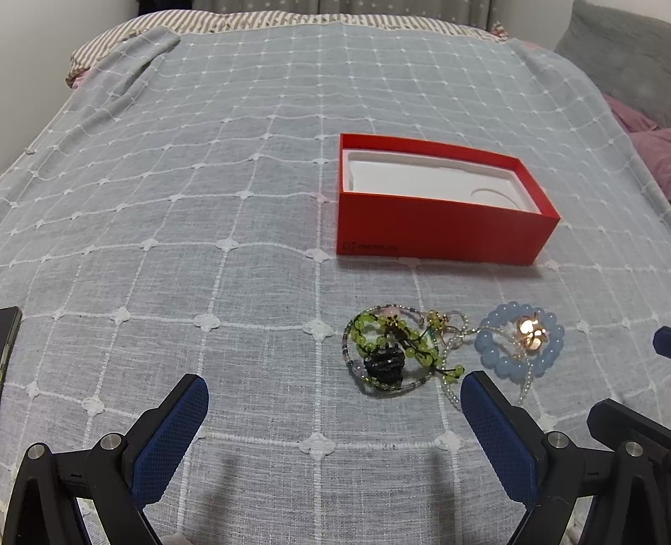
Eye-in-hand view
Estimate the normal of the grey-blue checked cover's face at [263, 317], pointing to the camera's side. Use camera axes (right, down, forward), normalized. [0.04, -0.65, -0.76]
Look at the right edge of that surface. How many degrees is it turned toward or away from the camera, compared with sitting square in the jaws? Away from the camera by 2°
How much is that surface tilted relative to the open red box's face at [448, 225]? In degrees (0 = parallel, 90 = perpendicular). 89°
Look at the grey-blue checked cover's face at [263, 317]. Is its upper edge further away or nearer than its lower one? Further away
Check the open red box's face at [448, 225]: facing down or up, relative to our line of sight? Down
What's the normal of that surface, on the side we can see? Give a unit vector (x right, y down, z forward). [-0.03, 0.76, -0.65]
